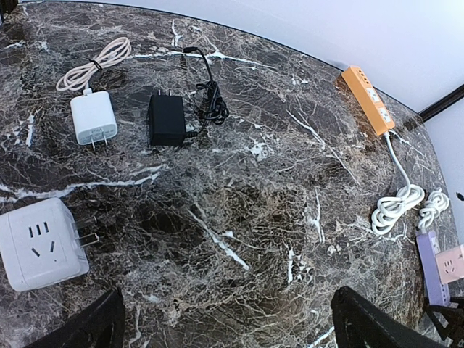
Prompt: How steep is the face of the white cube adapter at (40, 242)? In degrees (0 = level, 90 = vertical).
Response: 2 degrees

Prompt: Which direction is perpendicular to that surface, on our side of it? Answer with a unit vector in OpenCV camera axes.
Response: x=0.42, y=-0.35, z=-0.84

